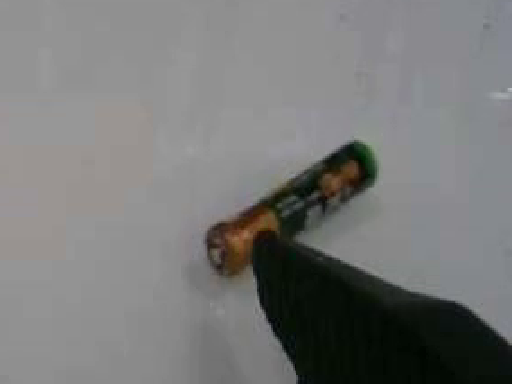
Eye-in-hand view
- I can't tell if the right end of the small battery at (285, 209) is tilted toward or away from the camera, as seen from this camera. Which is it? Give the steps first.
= Ends: right (374, 155); left (207, 256)
Axis, left to right (right, down, forward): [0.73, -0.36, 0.58]
Result: away
